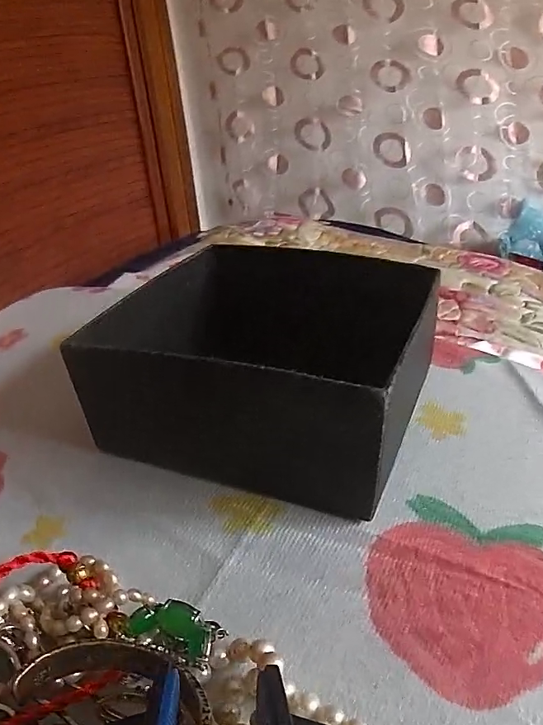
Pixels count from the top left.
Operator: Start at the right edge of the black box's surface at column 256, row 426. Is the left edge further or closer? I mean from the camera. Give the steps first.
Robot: Normal (right, down, forward): (-0.39, 0.47, -0.79)
Result: further
